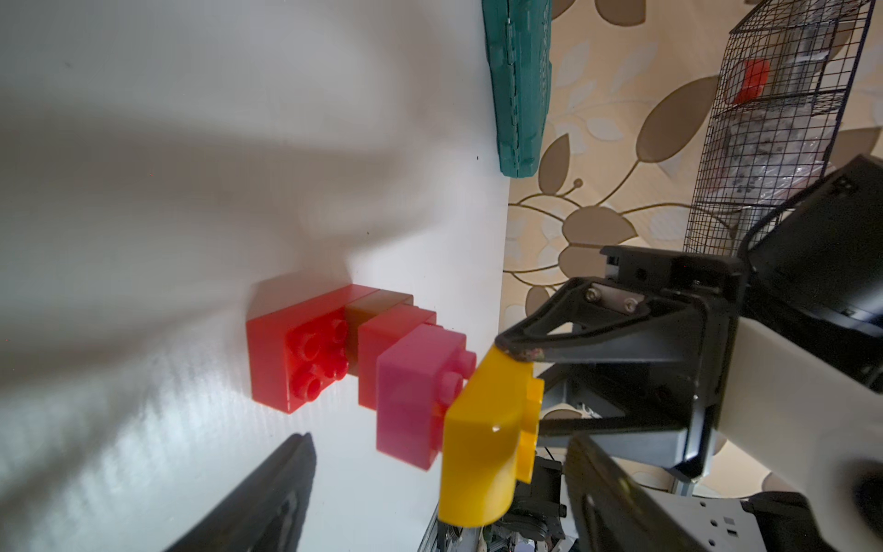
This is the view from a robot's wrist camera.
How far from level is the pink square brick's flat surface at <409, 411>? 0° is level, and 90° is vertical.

89°.

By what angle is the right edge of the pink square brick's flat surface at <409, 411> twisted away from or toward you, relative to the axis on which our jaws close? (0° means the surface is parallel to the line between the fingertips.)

Toward by 22°.

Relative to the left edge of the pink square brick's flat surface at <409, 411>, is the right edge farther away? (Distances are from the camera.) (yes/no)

No.

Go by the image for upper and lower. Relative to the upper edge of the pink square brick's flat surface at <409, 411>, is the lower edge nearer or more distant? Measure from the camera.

More distant.

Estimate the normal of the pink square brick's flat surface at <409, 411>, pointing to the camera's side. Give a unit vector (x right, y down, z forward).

x=-0.38, y=0.12, z=-0.92

